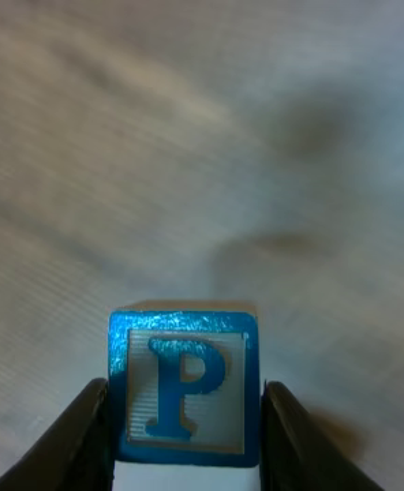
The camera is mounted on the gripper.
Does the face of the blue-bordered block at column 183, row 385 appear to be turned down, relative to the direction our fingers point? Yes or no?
No.
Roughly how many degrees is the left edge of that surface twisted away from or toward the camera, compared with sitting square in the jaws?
7° away from the camera.
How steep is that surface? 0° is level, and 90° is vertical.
16°.
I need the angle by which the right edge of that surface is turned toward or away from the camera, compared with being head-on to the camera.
7° toward the camera.
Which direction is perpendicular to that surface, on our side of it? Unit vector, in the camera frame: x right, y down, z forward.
[-0.08, -0.07, -0.99]
